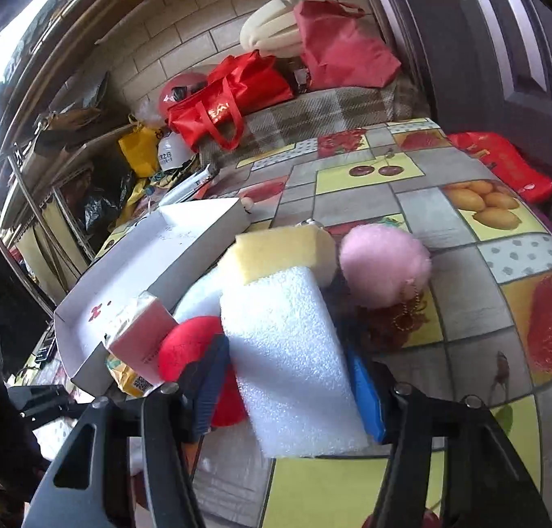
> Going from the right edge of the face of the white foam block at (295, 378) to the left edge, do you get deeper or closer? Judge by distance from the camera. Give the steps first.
Normal (right, down, forward): x=-0.31, y=-0.39, z=-0.87
Result: Deeper
